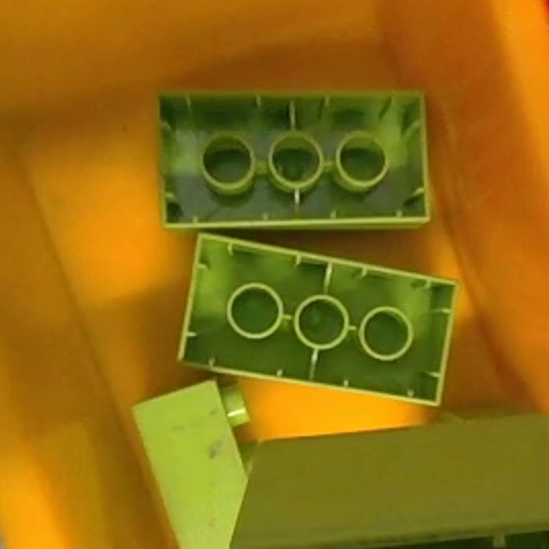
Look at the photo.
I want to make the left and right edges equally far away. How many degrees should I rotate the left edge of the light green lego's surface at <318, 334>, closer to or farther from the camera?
turn it 3 degrees farther from the camera

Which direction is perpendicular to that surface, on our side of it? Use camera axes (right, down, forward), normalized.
[-0.01, -0.07, -1.00]

